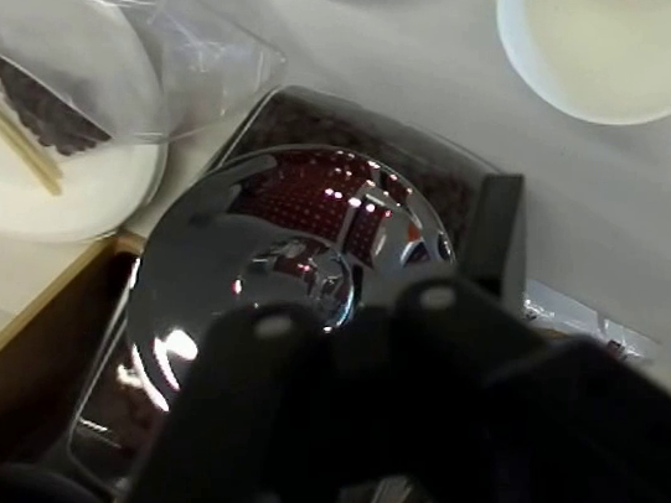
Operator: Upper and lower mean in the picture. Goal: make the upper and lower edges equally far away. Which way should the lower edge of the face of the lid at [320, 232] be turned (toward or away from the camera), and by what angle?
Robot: turn it away from the camera by 7 degrees
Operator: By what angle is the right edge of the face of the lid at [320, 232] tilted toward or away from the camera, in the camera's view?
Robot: away by 4 degrees
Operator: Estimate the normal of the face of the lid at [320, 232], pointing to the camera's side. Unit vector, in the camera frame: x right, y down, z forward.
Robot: (0.08, -0.10, -0.99)
